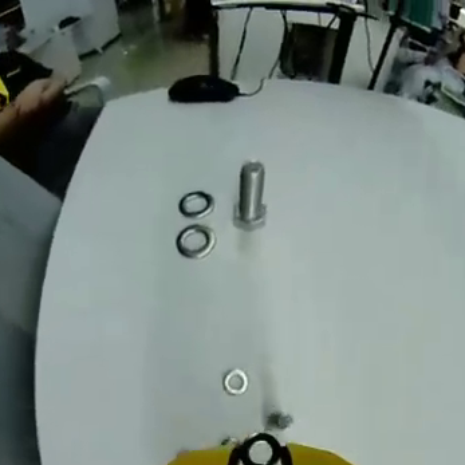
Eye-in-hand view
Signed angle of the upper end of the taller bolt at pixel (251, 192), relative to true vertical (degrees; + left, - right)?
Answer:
1
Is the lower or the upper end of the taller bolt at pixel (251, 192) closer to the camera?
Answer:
The upper end.
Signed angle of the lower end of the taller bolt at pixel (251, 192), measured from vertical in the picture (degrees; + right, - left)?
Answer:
-1
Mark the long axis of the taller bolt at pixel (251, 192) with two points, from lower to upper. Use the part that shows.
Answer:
(250, 224) and (252, 161)
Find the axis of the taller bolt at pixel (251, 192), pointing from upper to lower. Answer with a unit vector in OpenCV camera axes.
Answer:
(0.04, 0.61, 0.79)
